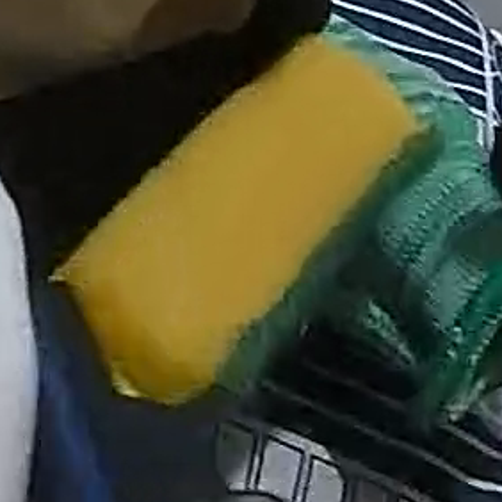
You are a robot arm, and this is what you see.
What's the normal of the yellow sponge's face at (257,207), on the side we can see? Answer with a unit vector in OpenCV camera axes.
(0.30, -0.38, -0.87)
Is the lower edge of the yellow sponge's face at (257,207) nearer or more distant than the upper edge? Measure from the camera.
nearer
